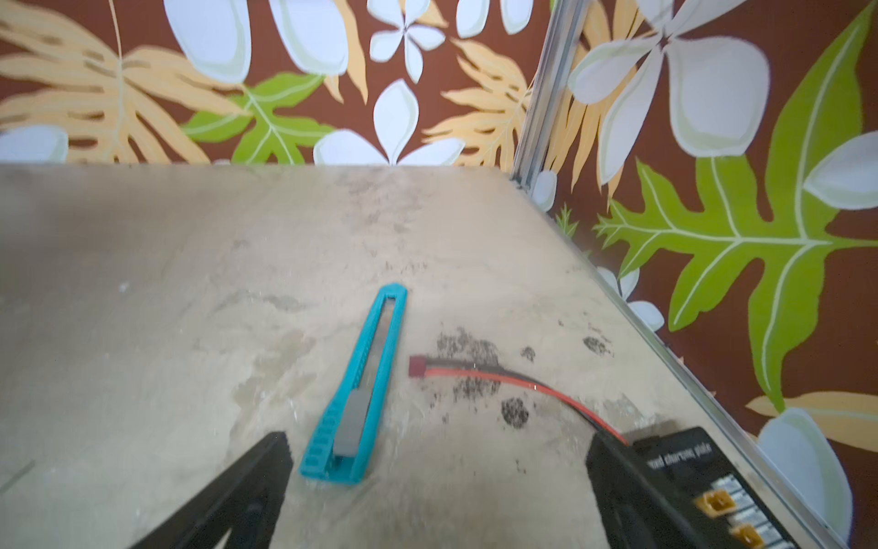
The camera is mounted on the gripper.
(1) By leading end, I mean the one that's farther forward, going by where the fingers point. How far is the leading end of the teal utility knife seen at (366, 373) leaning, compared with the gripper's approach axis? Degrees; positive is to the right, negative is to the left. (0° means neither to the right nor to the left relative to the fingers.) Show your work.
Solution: Ends: upper (397, 283); lower (328, 483)
Axis, lower to upper (right, down, forward): x=0.11, y=-0.57, z=0.81
Fingers: x=0.00, y=-0.45, z=0.89
Result: 6
